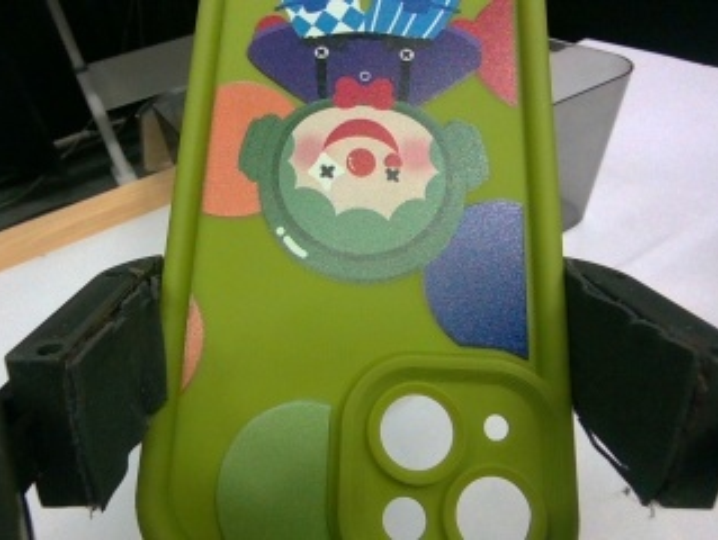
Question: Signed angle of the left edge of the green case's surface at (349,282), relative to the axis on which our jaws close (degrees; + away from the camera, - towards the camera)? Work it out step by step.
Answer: Normal (right, down, forward): x=0.06, y=-0.21, z=-0.98
Line between the fingertips: x=1.00, y=0.00, z=0.10
Result: 2

